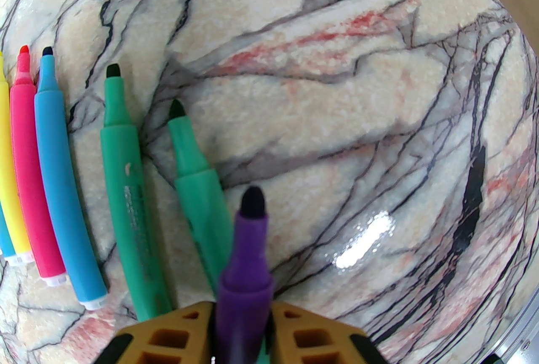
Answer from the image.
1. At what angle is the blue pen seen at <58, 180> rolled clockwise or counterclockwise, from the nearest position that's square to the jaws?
15 degrees CCW.
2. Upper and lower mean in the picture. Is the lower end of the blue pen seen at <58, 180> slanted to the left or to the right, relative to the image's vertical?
Right.
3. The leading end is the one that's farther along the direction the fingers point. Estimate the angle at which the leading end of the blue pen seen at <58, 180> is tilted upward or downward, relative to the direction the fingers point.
61 degrees up.
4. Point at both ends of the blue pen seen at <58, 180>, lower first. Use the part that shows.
<99, 308> and <47, 47>
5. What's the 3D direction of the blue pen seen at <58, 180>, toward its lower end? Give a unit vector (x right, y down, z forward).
x=0.24, y=0.97, z=0.09
